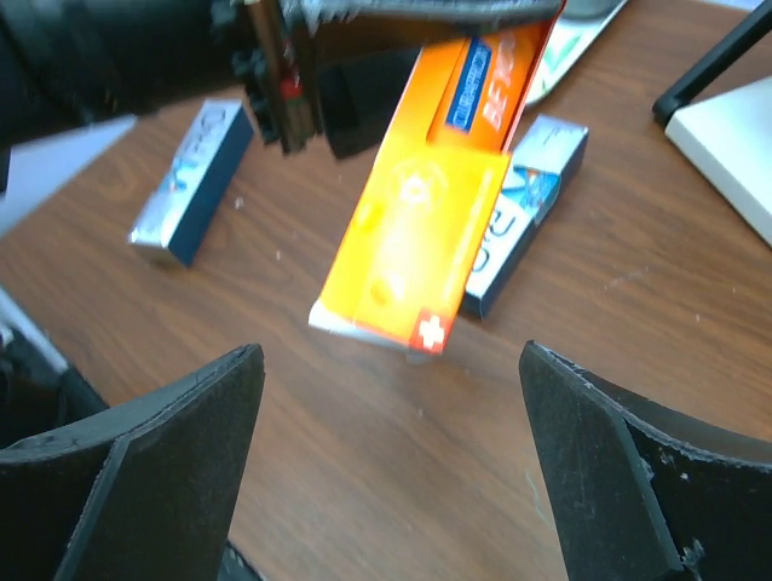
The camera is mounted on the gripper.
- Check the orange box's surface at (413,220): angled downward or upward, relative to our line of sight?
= Upward.
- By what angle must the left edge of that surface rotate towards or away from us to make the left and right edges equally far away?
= Turn it away from us by 3°.
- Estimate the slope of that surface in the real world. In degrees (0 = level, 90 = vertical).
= 21°.
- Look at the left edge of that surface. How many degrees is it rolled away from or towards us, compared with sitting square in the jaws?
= Towards us by 1°.
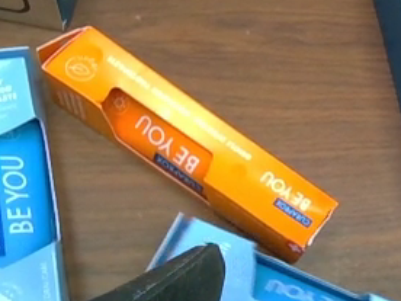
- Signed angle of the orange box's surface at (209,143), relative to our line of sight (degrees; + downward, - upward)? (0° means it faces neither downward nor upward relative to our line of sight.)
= -22
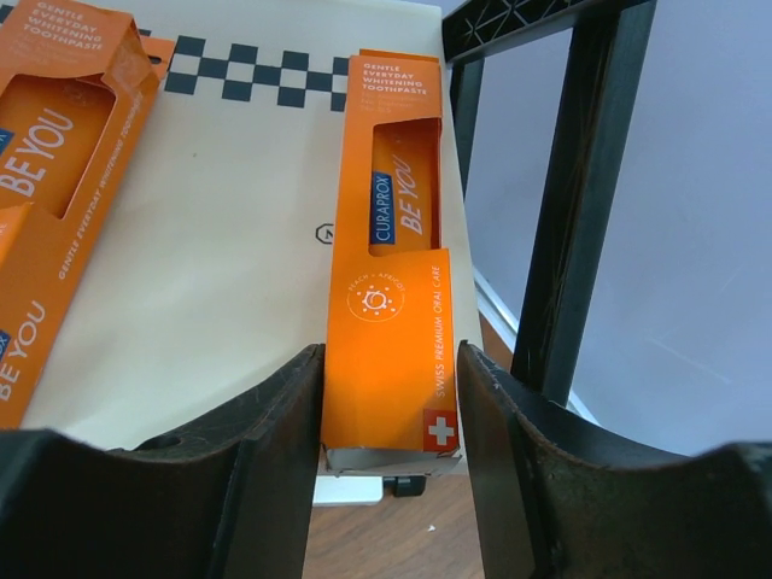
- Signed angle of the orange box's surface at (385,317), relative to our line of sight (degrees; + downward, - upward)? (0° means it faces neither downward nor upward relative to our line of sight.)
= -24
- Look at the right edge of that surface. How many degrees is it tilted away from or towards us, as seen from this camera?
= Towards us by 1°.
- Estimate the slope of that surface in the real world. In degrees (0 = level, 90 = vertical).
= 11°.
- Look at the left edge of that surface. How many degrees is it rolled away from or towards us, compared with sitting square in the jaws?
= 0°.
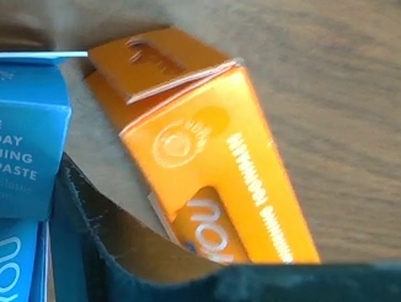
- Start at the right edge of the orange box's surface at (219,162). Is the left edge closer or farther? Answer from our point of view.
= Closer.
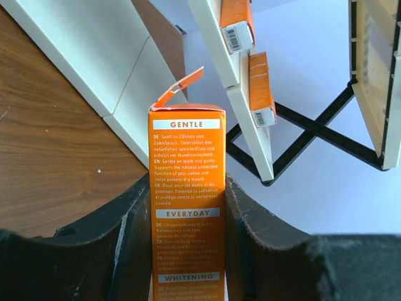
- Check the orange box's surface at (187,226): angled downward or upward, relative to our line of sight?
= Downward.
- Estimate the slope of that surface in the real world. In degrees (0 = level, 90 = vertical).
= 68°.
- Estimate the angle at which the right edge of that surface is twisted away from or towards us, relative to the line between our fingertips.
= Away from us by 2°.
